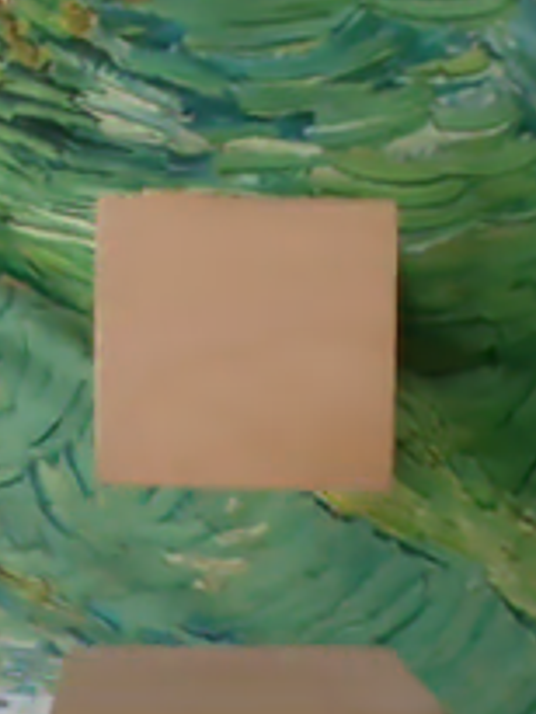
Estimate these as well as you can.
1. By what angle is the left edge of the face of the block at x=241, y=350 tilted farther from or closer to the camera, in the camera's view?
farther by 3 deg
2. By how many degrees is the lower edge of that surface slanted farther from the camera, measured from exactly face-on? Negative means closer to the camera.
2
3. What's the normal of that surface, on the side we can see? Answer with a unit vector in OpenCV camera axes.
[-0.04, 0.04, -1.00]
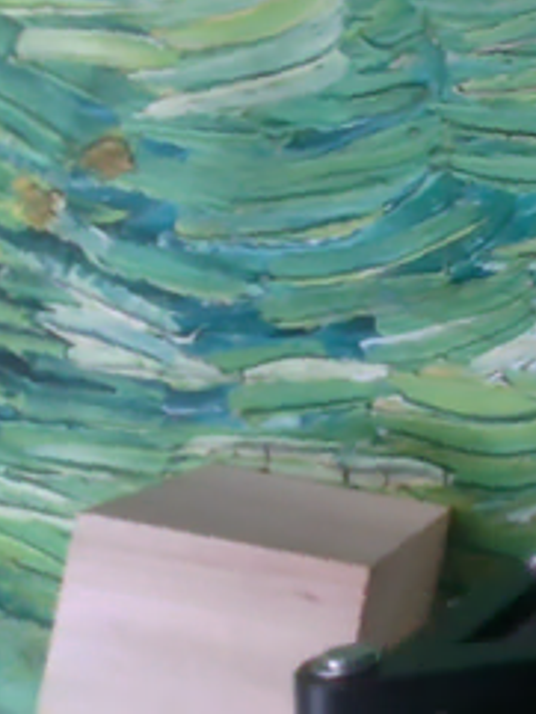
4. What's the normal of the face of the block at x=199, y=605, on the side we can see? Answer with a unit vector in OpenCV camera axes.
[-0.42, 0.02, -0.91]
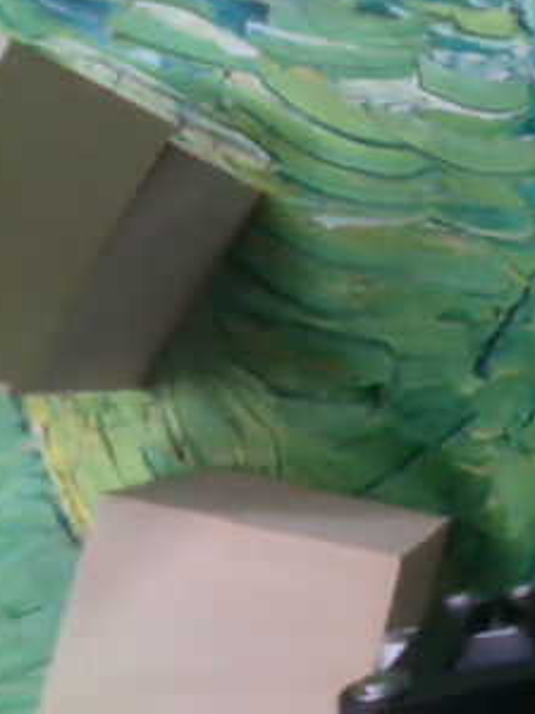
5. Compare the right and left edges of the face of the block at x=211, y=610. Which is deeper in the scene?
left
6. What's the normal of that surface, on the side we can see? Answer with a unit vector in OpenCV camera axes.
[-0.34, 0.00, -0.94]
